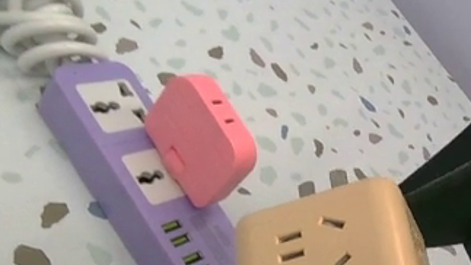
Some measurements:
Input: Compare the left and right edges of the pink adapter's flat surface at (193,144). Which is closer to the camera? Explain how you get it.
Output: Normal (right, down, forward): x=-0.72, y=0.15, z=-0.68
Result: Right.
